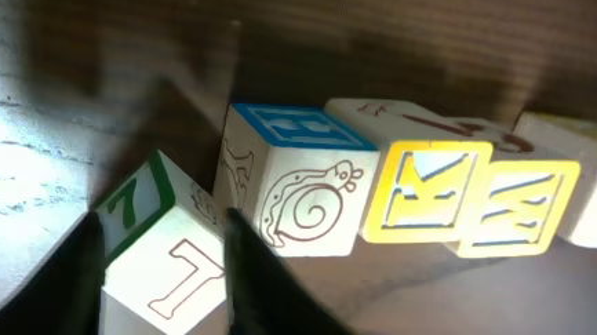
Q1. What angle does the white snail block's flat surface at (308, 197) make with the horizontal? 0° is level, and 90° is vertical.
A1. 1°

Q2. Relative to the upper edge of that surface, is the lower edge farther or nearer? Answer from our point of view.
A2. farther

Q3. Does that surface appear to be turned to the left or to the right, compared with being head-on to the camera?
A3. right

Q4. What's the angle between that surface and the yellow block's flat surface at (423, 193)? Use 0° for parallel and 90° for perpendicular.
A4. 1°

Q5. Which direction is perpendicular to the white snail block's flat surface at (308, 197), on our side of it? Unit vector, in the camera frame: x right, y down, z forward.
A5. (0.41, 0.46, -0.79)

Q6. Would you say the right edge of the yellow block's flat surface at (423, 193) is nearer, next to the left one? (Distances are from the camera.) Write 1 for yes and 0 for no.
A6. 0

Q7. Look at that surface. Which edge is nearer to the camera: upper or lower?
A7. upper

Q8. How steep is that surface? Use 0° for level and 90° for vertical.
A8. 1°

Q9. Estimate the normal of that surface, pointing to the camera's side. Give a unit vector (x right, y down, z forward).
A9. (0.43, 0.45, -0.78)

